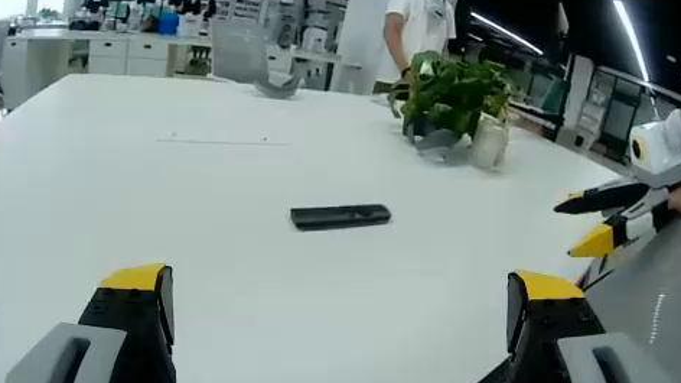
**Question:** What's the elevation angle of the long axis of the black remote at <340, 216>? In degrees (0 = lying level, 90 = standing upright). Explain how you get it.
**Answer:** Ends: right <390, 212>; left <290, 219>
Axis, left to right (right, down, forward): (0.91, -0.03, 0.41)
Up: (0.20, -0.85, -0.48)
Result: 0 degrees.

